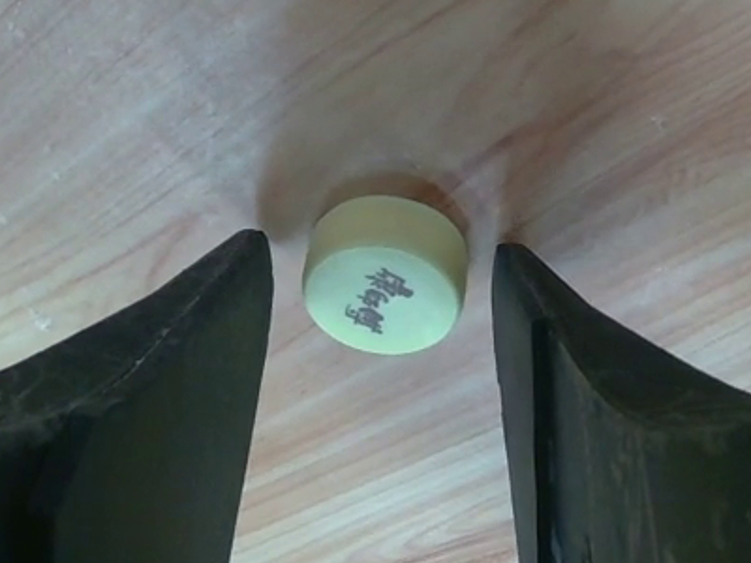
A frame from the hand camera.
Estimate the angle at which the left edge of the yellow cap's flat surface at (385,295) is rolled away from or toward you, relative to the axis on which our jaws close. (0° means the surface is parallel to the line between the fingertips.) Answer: 6 deg away from me
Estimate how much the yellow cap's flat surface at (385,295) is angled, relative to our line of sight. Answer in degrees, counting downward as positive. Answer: 45
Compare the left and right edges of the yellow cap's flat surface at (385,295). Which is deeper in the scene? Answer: the left edge
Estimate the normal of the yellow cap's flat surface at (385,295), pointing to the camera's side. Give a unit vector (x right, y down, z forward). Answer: x=-0.15, y=0.69, z=-0.71
